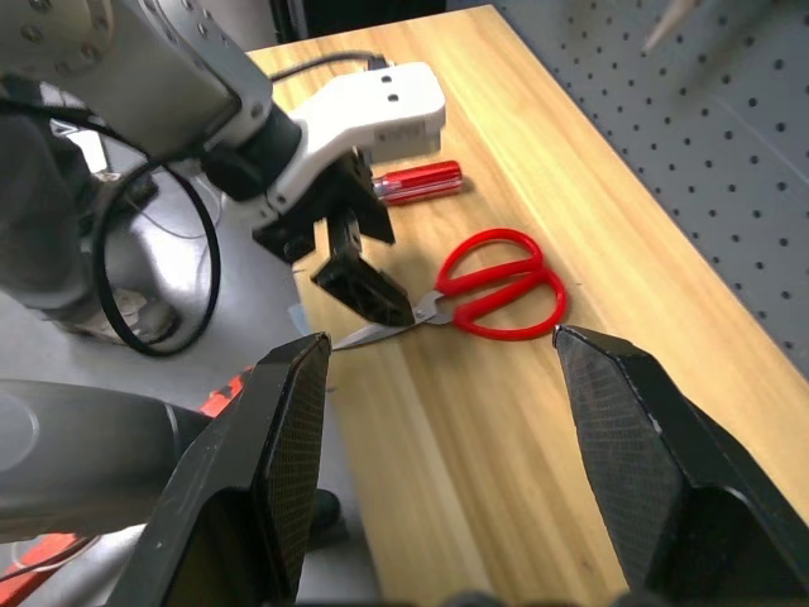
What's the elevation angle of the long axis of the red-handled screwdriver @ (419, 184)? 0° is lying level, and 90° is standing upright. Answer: 4 deg
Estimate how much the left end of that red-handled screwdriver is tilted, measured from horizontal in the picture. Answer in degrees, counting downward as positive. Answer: 13
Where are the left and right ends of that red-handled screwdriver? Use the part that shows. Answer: (376, 193) and (462, 174)
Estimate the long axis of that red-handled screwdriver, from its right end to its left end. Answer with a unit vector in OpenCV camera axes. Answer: x=-0.97, y=0.23, z=-0.04
